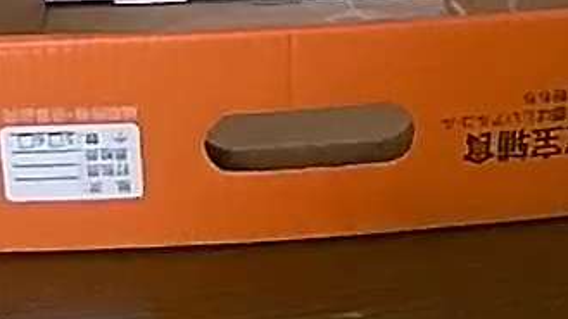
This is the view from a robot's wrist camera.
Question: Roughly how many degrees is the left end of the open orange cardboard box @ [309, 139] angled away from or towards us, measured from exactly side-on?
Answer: Away by 6 degrees

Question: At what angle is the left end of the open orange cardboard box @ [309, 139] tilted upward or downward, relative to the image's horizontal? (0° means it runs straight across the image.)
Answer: Down by 4 degrees

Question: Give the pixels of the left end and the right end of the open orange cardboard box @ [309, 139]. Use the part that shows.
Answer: [204, 145] and [414, 132]

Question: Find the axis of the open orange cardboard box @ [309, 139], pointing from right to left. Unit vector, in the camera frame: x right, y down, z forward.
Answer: x=-0.99, y=0.06, z=0.12

